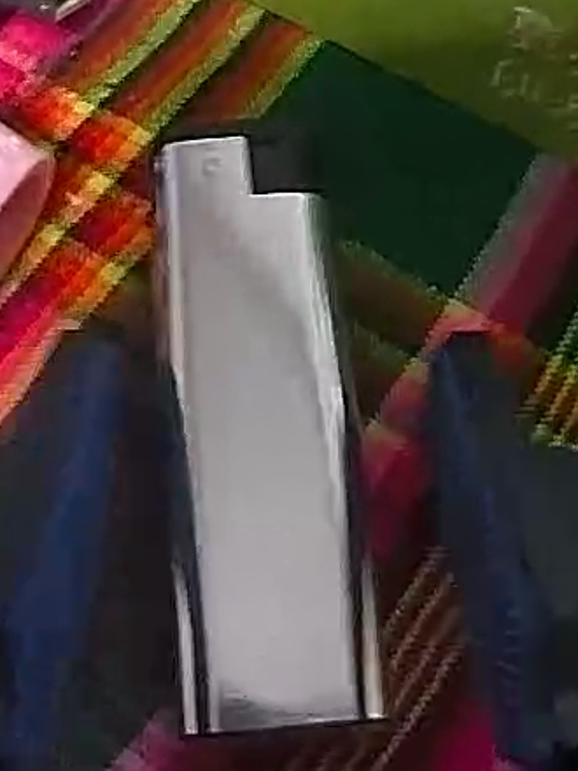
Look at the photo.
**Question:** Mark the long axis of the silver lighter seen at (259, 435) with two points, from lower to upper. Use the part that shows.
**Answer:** (281, 735) and (237, 133)

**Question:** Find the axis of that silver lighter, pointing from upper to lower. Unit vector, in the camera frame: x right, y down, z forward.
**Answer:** x=0.08, y=0.94, z=-0.34

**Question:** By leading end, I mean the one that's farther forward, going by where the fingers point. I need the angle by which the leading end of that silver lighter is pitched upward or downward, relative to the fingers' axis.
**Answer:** 40 degrees up.

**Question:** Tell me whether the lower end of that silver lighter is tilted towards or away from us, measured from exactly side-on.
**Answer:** Towards.

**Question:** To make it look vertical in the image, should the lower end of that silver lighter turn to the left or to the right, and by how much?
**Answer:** Turn it 4 degrees left.

